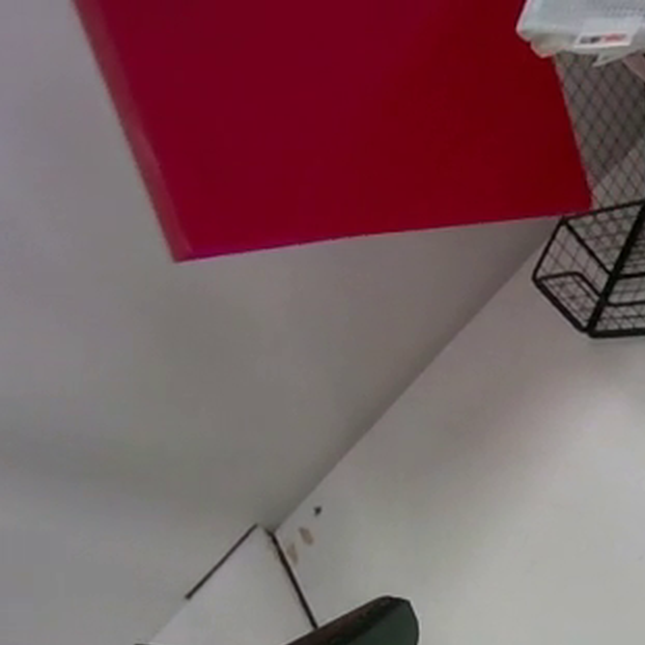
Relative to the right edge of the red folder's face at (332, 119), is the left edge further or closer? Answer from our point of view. closer
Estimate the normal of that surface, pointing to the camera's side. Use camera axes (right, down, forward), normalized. [0.36, -0.07, -0.93]
